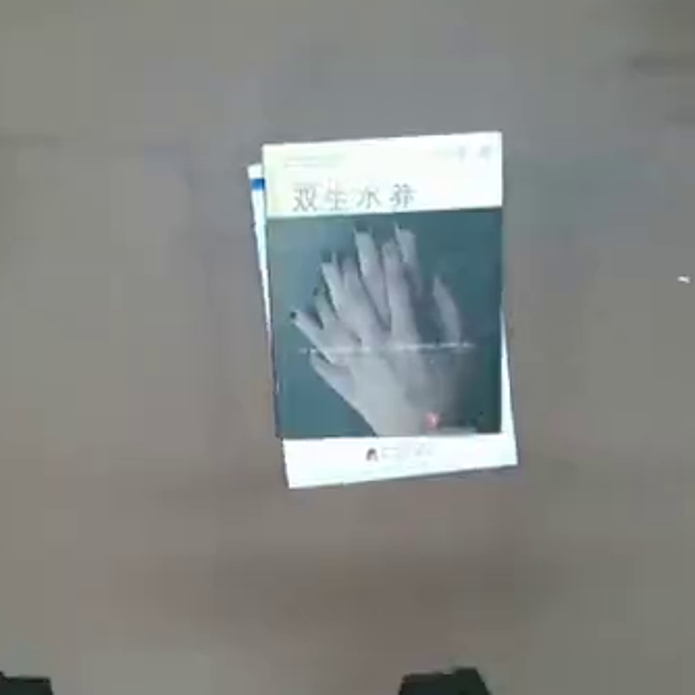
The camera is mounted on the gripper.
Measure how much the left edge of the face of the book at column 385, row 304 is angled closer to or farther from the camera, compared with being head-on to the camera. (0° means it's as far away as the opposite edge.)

Closer to the camera by 3 degrees.

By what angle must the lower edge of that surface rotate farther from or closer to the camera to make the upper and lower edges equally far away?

Turn it closer to the camera by 1 degree.

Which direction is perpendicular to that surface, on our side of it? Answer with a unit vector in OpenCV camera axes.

[0.00, 0.07, -1.00]

